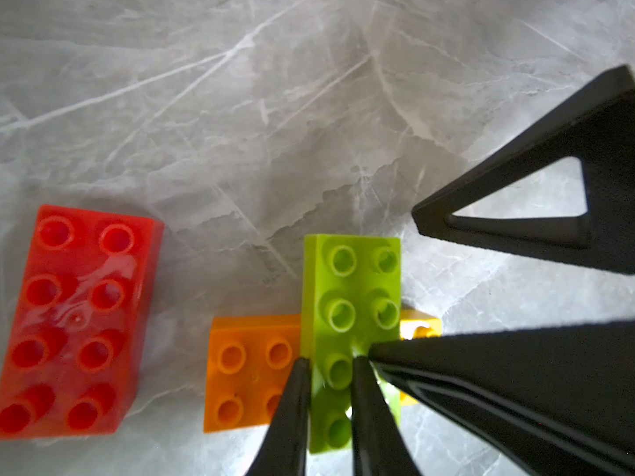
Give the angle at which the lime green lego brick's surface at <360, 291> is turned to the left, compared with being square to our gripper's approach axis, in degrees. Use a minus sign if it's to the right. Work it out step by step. Normal (right, down, forward): (0.25, -0.07, -0.96)
Fingers: (0.03, -0.53, 0.85)
Result: -21
